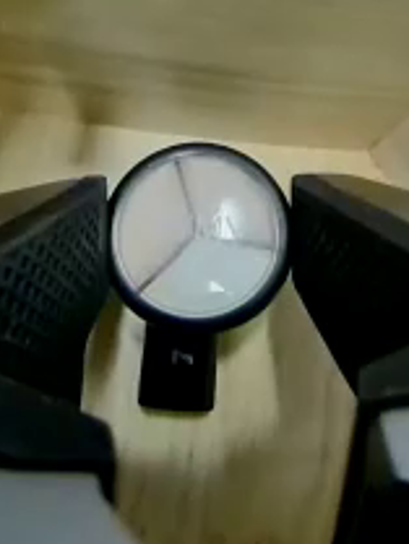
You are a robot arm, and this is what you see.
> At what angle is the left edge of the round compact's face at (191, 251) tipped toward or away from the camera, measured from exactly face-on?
1° away from the camera
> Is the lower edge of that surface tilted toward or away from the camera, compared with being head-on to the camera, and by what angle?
3° away from the camera
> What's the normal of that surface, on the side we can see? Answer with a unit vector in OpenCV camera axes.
x=0.01, y=0.10, z=-1.00
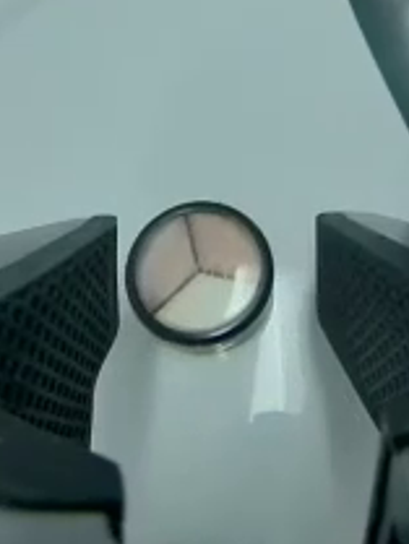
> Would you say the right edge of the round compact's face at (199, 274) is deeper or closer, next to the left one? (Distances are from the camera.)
closer
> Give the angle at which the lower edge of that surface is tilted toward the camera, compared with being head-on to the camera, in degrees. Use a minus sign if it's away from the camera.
16
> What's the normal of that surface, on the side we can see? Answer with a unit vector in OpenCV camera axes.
x=-0.14, y=-0.28, z=-0.95
